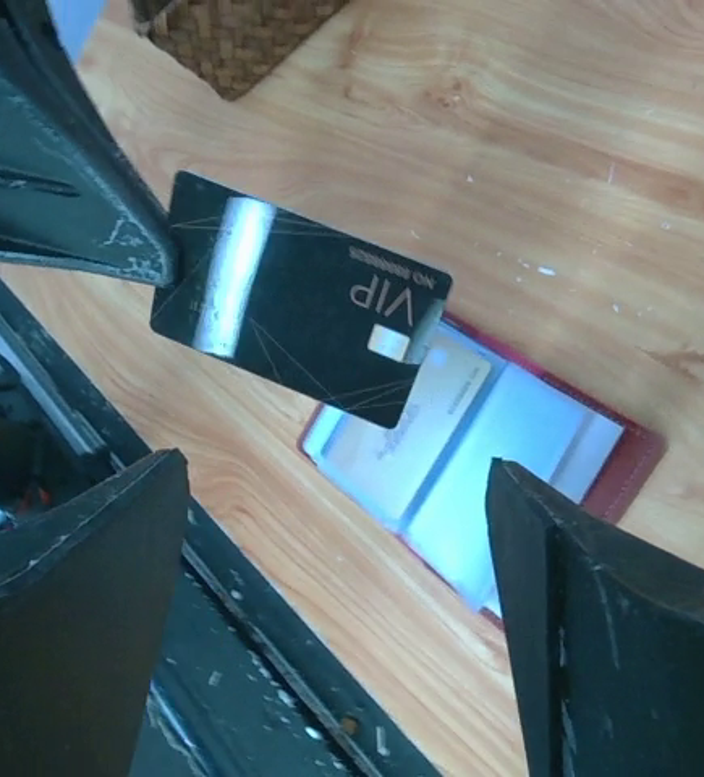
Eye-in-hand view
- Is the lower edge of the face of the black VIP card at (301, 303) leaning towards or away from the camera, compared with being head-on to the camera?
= Away from the camera
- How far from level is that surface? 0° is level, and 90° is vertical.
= 39°
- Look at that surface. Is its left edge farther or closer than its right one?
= Farther
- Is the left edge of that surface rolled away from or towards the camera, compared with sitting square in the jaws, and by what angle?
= Away from the camera by 13°
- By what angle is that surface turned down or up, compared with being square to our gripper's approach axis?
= Up by 29°
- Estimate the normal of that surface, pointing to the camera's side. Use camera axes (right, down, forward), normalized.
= (-0.24, 0.36, -0.90)
